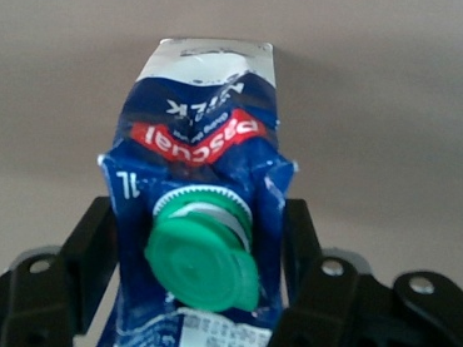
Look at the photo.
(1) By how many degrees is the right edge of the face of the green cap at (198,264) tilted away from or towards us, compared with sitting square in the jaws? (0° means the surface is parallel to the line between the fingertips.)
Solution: 14 deg towards
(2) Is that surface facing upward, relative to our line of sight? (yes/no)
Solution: No
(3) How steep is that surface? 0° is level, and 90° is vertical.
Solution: 14 deg
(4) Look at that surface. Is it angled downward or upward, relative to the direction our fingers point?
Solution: Down
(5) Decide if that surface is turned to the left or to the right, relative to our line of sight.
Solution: Left
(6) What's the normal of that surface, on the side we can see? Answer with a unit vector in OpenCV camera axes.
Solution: (-0.24, 0.53, -0.81)
